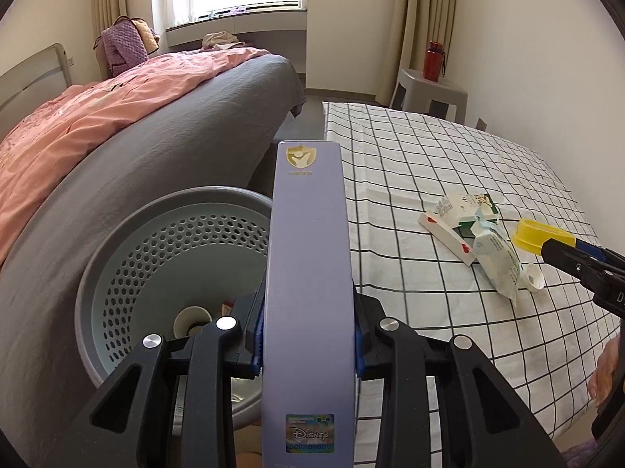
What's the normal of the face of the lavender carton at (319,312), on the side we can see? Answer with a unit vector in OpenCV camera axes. [0.03, -0.47, -0.88]
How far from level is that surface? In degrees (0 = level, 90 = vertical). 12°
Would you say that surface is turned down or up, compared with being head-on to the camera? Up
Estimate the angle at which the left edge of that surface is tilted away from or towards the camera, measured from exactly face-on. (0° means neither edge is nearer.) Towards by 3°
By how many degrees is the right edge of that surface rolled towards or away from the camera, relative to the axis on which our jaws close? 0°
